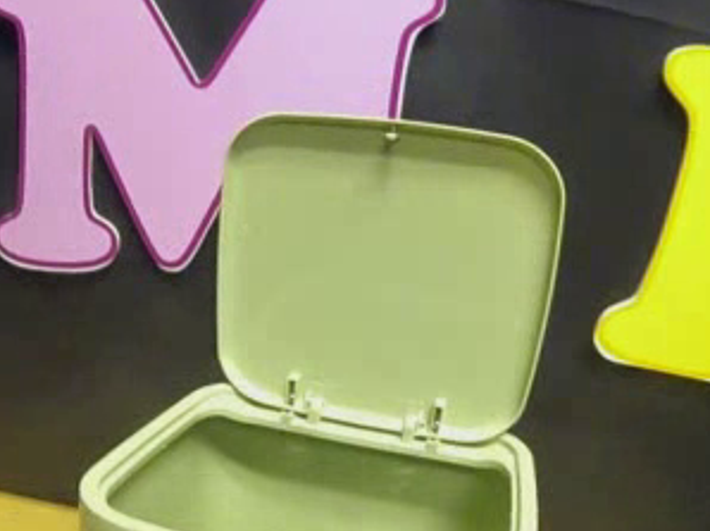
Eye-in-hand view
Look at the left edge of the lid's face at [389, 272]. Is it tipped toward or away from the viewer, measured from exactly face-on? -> Away
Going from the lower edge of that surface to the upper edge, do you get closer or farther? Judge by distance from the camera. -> Closer
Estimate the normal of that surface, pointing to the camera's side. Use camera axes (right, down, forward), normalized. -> (-0.25, 0.22, -0.94)
